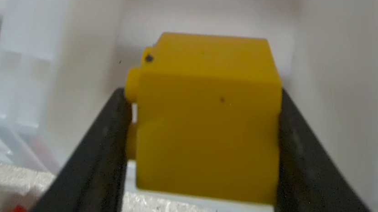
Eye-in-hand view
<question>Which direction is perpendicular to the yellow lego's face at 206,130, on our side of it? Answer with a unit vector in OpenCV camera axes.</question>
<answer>(-0.06, 0.41, -0.91)</answer>
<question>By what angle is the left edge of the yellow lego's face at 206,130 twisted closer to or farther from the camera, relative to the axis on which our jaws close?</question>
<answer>2° farther from the camera</answer>
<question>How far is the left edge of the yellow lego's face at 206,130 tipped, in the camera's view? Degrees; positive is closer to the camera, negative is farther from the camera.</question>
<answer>-1</answer>
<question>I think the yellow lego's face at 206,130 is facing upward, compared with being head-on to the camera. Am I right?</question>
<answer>no</answer>
